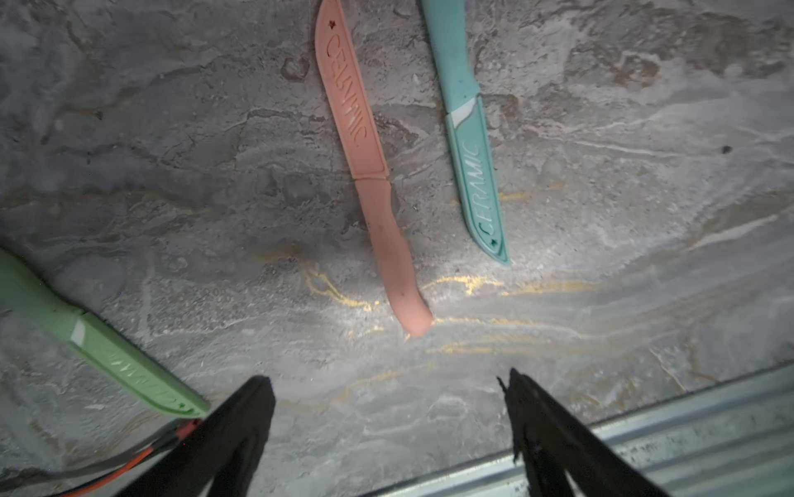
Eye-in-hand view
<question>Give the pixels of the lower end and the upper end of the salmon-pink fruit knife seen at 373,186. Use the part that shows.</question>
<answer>417,337 and 319,1</answer>
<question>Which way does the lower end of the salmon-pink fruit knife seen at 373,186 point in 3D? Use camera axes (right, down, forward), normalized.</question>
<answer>[0.28, 0.92, 0.28]</answer>
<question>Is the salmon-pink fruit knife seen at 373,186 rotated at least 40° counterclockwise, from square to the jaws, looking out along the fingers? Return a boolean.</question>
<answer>false</answer>
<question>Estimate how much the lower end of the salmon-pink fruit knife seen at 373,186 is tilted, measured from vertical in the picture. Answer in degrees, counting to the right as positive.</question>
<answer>16</answer>
